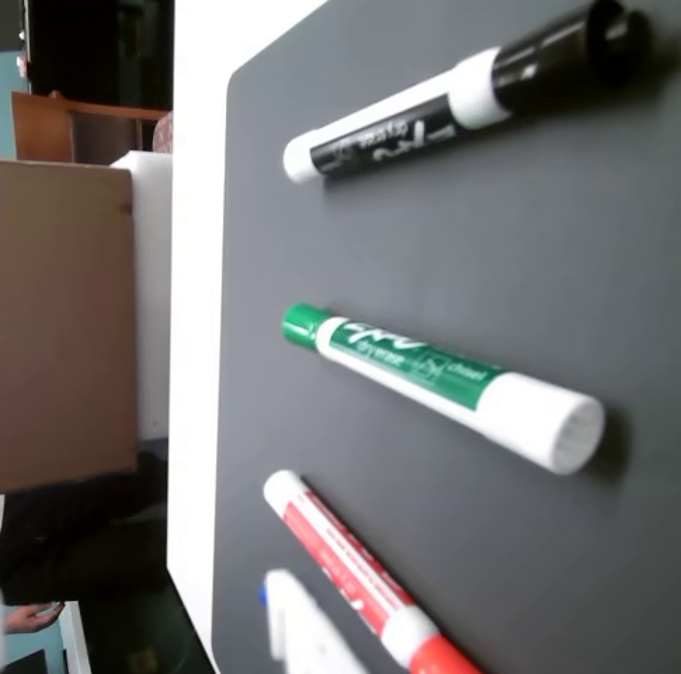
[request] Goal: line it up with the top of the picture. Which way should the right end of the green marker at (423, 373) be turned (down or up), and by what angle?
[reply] Turn it 23° up
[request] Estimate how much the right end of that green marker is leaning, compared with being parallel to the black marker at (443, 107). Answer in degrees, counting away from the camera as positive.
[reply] 1
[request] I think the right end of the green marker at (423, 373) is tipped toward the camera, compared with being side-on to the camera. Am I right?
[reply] Yes
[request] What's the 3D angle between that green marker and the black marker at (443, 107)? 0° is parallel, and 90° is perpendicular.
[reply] 8°
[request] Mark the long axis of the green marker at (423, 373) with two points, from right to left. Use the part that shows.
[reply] (595, 448) and (285, 314)
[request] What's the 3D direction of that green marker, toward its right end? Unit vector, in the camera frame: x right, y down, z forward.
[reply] (0.56, 0.25, -0.79)
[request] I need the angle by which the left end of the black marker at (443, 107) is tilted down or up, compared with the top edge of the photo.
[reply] 21° down
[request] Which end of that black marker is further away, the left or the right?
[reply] Left
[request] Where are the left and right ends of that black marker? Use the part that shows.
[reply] (285, 170) and (646, 32)
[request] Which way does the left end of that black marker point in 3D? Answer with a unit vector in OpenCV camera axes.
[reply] (-0.59, -0.11, 0.80)
